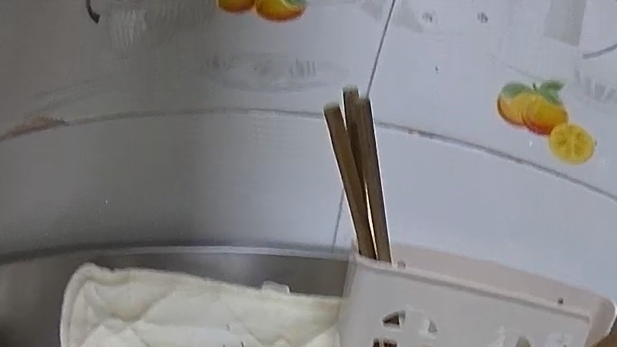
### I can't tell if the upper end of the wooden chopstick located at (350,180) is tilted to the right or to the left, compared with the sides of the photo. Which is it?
left

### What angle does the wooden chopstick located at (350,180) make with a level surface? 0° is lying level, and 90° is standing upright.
61 degrees

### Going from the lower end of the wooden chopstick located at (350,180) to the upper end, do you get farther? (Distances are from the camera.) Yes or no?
no

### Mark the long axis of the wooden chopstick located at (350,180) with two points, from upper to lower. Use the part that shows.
(331,103) and (370,258)

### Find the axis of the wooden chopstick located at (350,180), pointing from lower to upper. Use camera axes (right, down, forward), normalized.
x=-0.28, y=-0.89, z=-0.35

